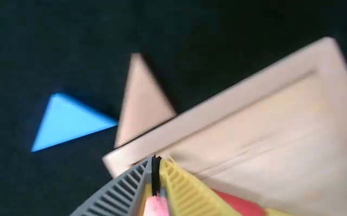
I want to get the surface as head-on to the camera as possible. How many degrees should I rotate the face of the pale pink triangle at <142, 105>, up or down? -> Turn it up by 7 deg.
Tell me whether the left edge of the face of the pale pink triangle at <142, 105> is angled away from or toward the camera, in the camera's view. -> Away.
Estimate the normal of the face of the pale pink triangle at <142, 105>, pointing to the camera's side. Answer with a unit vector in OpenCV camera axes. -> x=-0.11, y=0.12, z=-0.99
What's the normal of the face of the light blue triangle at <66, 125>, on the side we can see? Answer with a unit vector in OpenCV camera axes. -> x=-0.10, y=0.12, z=-0.99
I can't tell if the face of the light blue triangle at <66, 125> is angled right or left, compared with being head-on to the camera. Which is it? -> Left.
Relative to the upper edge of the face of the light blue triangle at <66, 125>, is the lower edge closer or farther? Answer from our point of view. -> Farther.
